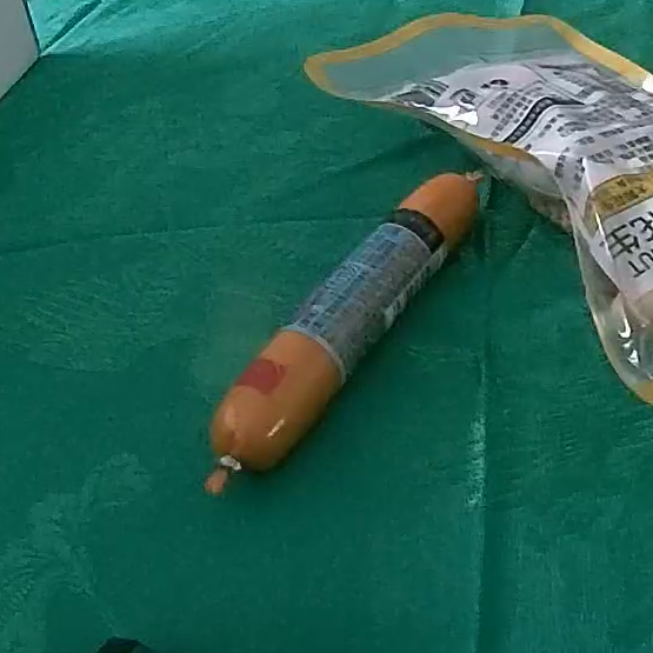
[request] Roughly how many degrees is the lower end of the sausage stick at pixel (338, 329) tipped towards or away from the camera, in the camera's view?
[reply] towards by 32°
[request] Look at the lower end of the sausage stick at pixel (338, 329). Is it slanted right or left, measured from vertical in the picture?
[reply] left
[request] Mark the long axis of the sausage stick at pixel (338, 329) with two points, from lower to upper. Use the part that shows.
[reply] (209, 491) and (473, 173)
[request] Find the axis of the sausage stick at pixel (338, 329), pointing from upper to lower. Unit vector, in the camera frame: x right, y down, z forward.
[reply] (-0.56, 0.67, -0.49)
